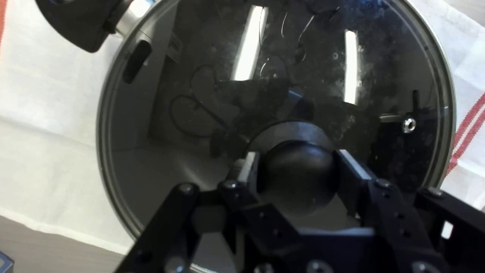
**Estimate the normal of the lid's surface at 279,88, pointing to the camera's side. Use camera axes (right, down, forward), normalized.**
[0.02, 0.19, -0.98]

